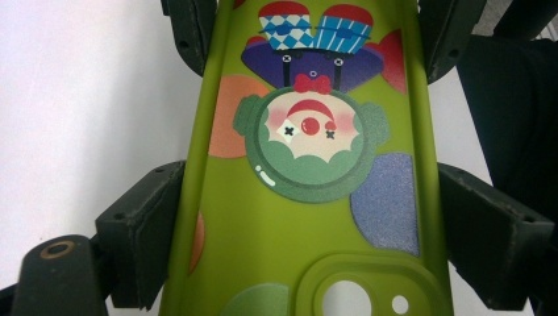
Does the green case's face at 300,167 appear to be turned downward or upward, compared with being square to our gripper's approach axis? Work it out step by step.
Normal (right, down, forward): [-0.02, -0.32, -0.95]
Fingers: [0.00, -0.30, 0.95]
Result: up
